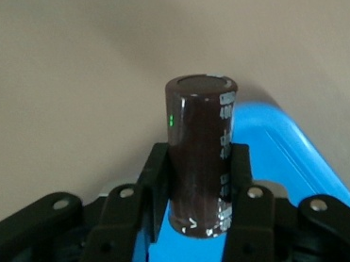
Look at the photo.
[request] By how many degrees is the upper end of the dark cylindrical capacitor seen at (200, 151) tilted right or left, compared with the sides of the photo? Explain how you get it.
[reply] Ends: upper (197, 74); lower (204, 236)
Result: 2 degrees left.
